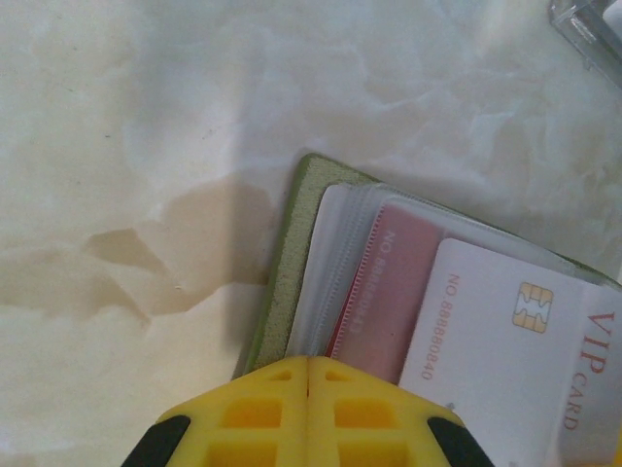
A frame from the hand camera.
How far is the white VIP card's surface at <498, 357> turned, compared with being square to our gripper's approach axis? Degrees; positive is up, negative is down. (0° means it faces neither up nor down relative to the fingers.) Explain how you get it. Normal (right, down, forward): [0.16, -0.03, -0.99]
Fingers: [-0.01, -0.43, 0.90]
Result: 27
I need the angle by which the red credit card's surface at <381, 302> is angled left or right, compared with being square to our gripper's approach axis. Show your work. Normal (right, down, forward): [0.14, -0.04, -0.99]
Fingers: [-0.01, -0.43, 0.90]
Result: Right by 8°
